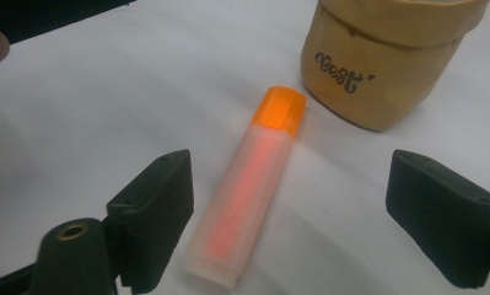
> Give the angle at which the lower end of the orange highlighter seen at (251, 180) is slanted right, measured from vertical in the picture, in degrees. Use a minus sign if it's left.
-24
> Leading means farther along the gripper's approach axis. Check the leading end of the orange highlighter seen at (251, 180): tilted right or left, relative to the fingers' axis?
right
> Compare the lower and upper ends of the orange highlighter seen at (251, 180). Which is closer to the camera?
the lower end
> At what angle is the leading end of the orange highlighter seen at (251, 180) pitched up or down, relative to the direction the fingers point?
up by 37°
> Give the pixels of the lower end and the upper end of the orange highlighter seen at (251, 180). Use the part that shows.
(206, 280) and (292, 88)
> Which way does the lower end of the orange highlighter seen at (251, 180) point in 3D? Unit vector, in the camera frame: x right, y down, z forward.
[-0.39, 0.76, -0.52]
